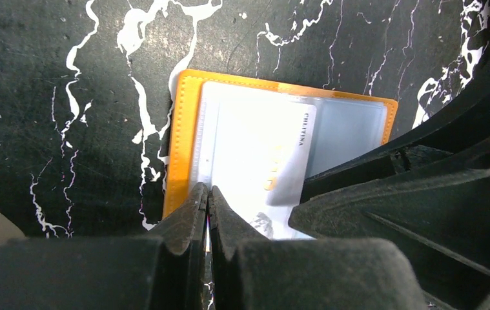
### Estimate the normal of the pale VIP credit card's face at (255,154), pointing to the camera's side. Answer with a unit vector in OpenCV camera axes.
x=0.38, y=0.20, z=-0.90

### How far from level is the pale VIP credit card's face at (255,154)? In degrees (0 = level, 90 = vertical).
7 degrees

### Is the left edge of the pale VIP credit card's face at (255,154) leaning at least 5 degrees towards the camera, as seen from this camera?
yes

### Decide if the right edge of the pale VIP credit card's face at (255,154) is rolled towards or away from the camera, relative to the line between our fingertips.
away from the camera

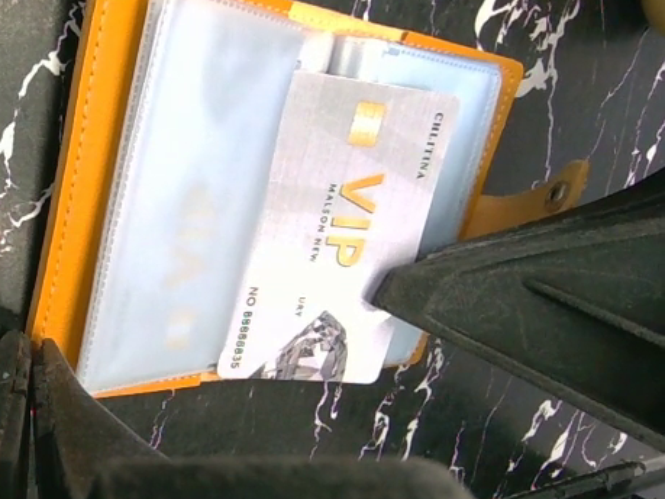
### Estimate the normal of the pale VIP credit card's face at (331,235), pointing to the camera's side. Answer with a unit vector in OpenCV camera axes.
x=0.65, y=0.32, z=-0.69

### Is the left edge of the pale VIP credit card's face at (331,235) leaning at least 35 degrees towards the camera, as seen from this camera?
yes

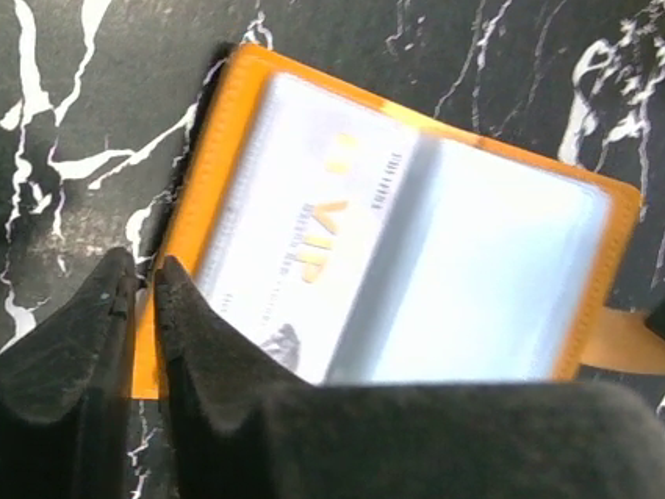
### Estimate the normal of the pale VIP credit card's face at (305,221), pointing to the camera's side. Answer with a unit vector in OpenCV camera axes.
x=0.58, y=0.30, z=-0.76

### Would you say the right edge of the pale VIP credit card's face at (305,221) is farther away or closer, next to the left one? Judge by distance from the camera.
farther away

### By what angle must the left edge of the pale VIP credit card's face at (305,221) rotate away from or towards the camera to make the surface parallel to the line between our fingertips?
turn it 21 degrees away from the camera

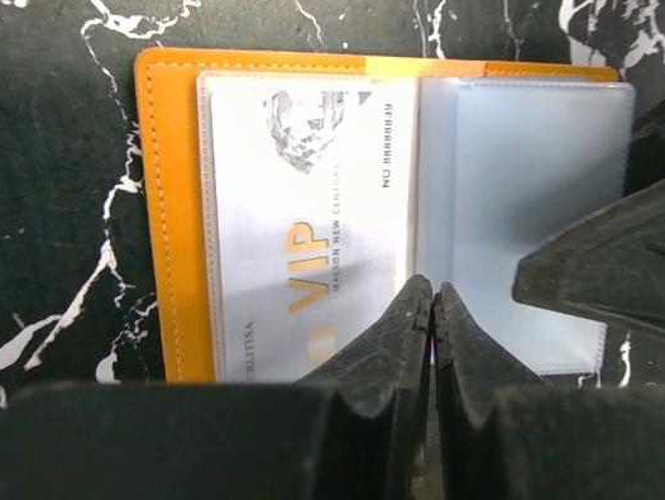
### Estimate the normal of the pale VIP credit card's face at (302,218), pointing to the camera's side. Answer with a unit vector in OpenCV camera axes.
x=0.34, y=0.29, z=-0.90

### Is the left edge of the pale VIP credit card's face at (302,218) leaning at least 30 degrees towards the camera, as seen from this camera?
no

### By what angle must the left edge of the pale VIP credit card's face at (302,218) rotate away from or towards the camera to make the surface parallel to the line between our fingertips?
turn it 30 degrees away from the camera

